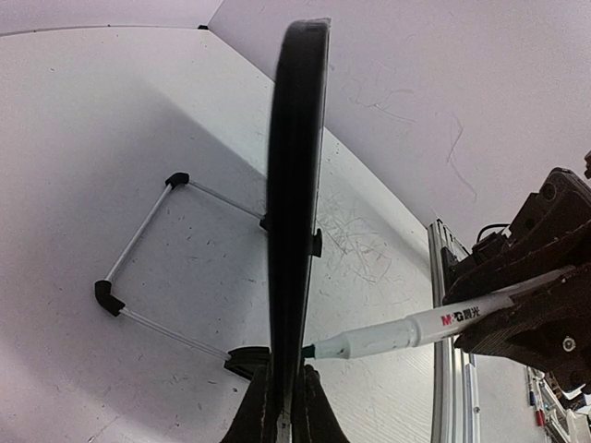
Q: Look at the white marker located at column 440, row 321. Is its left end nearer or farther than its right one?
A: nearer
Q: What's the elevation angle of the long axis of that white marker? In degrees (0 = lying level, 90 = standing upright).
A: 38 degrees
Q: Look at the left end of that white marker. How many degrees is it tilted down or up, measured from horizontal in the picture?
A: 19 degrees down
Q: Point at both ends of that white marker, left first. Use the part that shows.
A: column 303, row 357 and column 572, row 266
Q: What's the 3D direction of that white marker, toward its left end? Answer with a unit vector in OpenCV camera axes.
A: x=-0.98, y=0.16, z=-0.13
